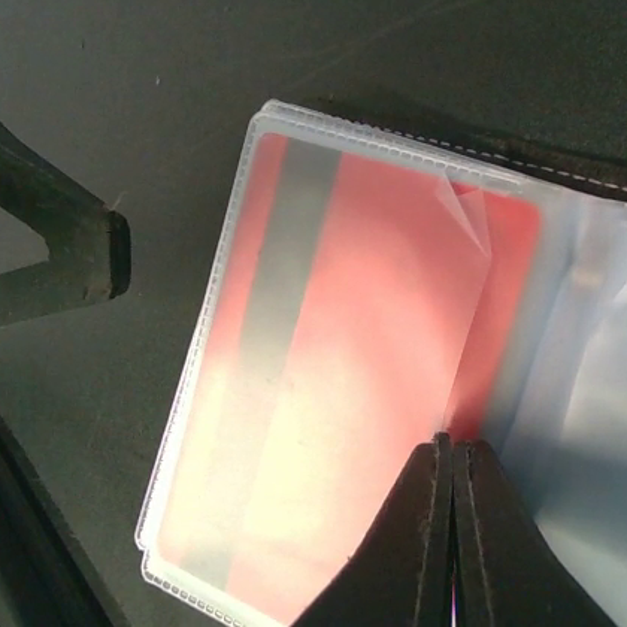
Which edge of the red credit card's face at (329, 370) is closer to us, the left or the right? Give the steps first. Normal (right, down, forward): [-0.57, 0.04, -0.82]
Result: right
